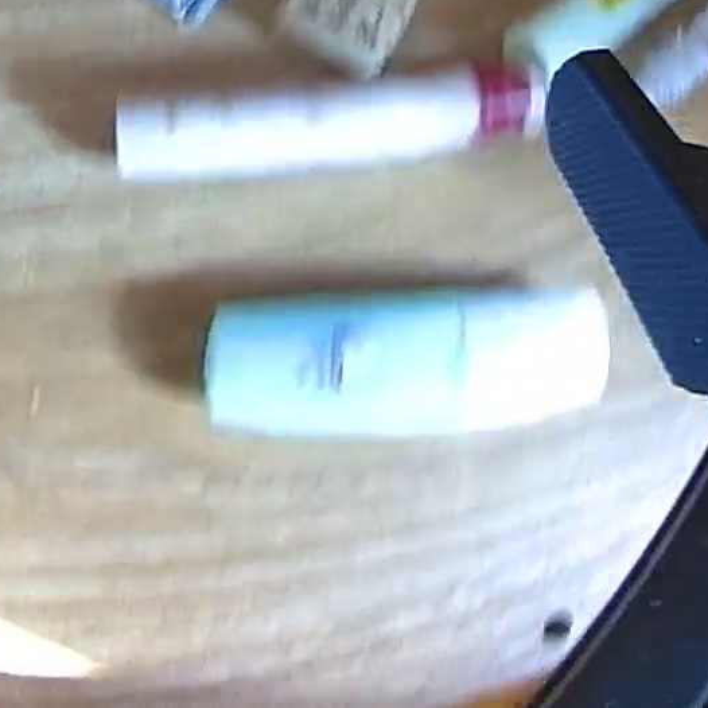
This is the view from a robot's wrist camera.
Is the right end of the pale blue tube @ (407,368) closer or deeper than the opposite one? deeper
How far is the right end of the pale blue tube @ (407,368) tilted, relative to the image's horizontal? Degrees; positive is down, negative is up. -3
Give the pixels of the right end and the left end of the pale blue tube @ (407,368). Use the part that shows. (611,348) and (202,366)
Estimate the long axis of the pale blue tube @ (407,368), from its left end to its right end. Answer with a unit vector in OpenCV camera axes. [0.98, 0.01, 0.20]
